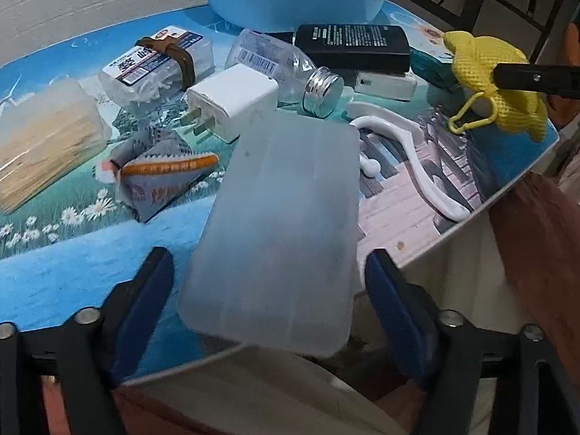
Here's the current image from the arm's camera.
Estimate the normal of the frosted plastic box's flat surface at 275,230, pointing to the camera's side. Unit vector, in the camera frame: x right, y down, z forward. [0.10, -0.55, -0.83]
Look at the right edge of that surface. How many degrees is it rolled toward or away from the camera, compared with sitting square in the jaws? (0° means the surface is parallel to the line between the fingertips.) 2 degrees away
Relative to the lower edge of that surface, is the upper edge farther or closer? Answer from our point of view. Farther
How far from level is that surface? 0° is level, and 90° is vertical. 1 degree
